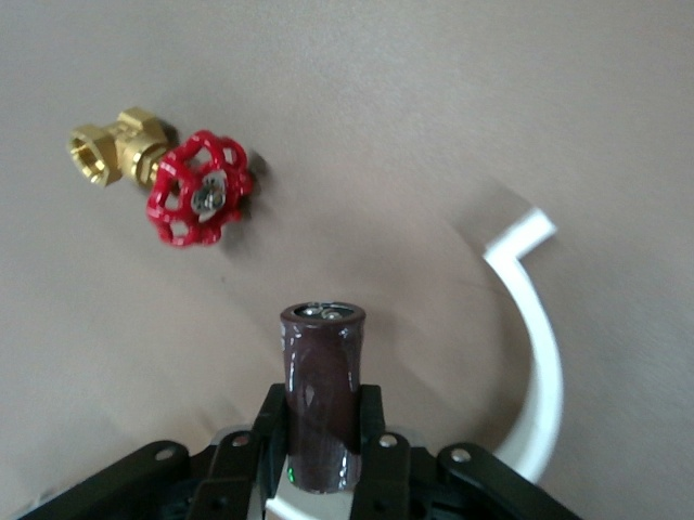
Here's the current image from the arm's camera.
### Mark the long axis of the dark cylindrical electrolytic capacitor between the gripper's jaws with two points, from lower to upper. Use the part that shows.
(325, 492) and (319, 302)

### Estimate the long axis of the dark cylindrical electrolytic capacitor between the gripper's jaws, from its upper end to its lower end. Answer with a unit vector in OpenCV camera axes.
(0.02, 0.99, 0.13)

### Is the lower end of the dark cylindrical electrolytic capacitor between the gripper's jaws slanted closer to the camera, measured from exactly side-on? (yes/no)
No.

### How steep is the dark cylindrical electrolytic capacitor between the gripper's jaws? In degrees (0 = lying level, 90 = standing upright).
2 deg.

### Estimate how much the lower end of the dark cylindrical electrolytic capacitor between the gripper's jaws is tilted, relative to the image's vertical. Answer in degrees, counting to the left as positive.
-2

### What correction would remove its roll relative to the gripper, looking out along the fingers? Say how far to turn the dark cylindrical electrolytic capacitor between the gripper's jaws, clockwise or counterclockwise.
0 deg.

